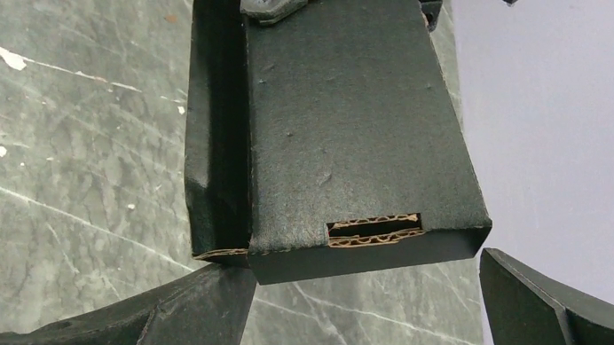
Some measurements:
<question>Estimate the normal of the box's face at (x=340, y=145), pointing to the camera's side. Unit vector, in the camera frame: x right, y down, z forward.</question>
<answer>[-0.07, -0.50, -0.86]</answer>
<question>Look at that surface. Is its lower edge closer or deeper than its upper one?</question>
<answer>closer</answer>
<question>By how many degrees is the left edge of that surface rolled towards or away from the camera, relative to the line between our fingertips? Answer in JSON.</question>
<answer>{"direction": "towards", "degrees": 6}</answer>
